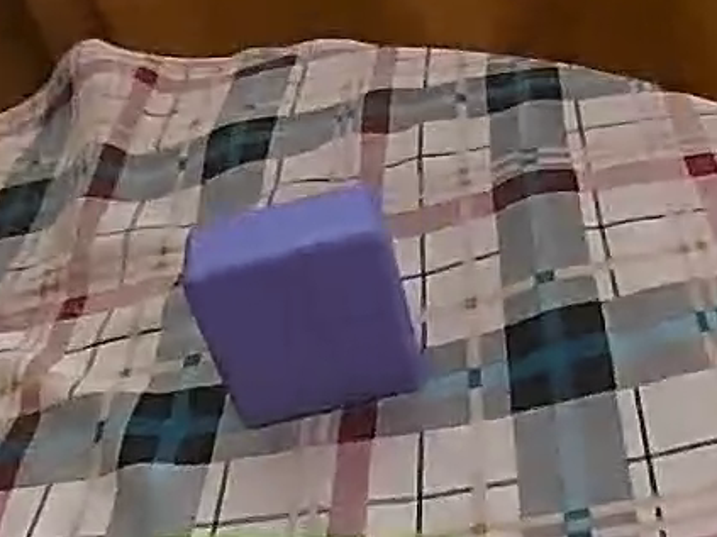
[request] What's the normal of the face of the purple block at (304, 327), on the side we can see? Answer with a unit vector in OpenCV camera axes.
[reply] (0.05, 0.50, -0.86)
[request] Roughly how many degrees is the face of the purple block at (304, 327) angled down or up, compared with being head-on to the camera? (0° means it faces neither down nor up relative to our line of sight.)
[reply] Down by 33 degrees.
